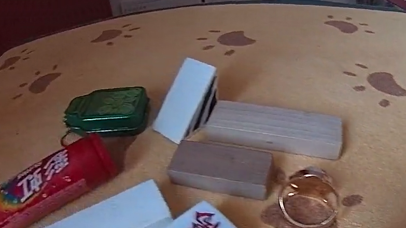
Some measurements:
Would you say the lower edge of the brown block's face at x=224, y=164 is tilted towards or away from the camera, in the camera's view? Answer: Towards
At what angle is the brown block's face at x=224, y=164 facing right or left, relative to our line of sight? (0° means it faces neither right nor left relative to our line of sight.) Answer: 6 deg left
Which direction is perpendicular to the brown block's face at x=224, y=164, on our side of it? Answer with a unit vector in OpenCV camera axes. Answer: (-0.12, -0.76, -0.63)
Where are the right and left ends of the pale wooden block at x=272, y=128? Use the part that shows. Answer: x=343, y=140 and x=201, y=119
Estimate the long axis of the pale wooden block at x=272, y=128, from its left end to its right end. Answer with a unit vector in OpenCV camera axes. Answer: (0.94, 0.11, -0.31)
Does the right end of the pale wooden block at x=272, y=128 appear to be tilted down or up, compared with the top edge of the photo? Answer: Down
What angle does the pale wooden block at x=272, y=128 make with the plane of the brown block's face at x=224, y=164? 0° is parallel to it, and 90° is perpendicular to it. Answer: 0 deg
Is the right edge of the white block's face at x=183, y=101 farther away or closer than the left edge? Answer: Closer
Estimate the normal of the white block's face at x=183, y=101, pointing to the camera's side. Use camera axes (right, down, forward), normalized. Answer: (-0.51, -0.23, -0.83)
